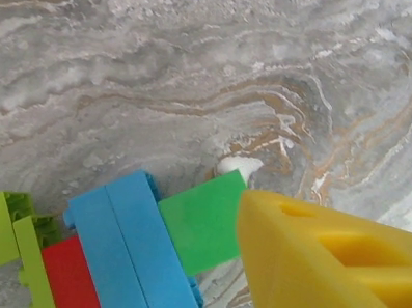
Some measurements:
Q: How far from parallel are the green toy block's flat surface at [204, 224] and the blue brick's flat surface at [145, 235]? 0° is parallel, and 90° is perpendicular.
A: 2 degrees.
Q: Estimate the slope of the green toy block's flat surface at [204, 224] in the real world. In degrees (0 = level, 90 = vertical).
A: 2 degrees.
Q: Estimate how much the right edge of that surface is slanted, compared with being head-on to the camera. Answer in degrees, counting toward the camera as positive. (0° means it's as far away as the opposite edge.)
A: 1
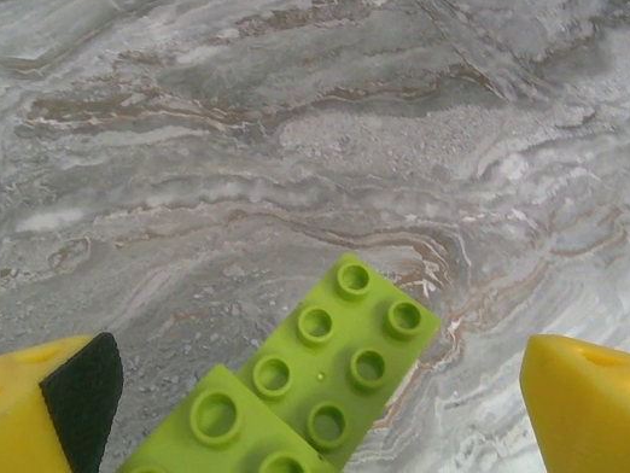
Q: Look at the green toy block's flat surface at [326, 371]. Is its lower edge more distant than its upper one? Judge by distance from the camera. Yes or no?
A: No.
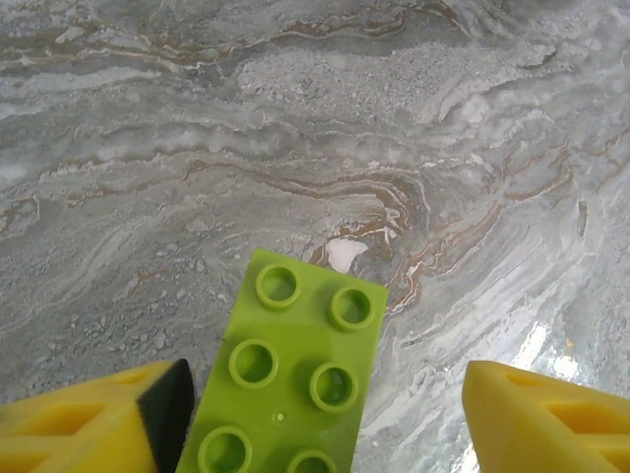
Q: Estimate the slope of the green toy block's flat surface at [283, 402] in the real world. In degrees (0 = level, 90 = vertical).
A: 2 degrees.
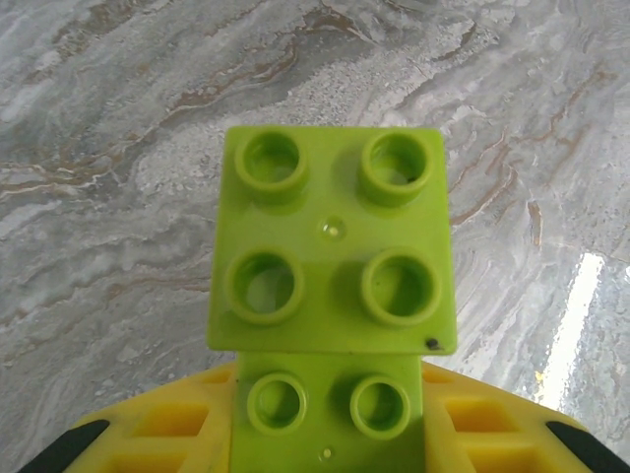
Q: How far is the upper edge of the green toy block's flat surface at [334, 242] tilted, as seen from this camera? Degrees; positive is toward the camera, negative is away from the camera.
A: -8
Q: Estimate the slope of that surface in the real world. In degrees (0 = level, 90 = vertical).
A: 8 degrees.
